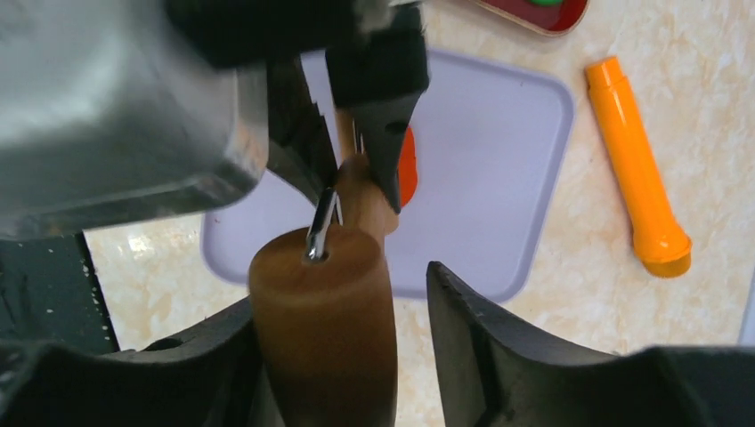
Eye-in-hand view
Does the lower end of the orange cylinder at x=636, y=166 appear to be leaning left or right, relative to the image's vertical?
right
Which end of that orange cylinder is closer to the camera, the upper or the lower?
upper
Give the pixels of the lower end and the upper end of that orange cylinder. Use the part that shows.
x=671, y=277 and x=601, y=60
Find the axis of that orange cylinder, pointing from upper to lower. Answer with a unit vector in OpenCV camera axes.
(0.47, 0.84, 0.28)
